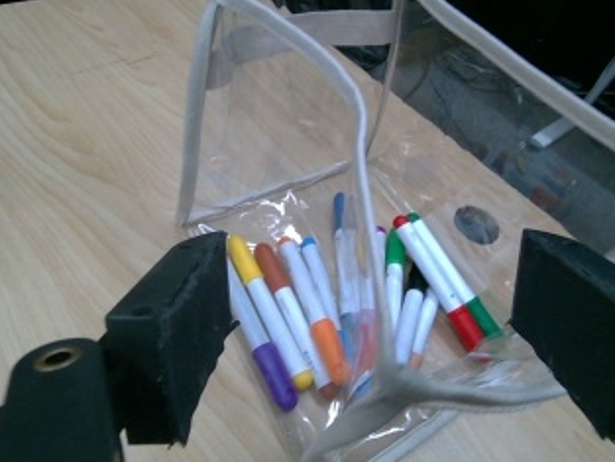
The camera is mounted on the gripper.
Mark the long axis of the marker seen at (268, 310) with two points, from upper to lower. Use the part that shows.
(230, 235) and (307, 388)
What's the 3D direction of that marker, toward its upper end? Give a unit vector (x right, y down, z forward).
[-0.46, -0.76, 0.45]
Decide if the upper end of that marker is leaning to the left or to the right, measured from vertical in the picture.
Left.
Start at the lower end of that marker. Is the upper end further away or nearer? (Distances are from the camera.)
Further away.
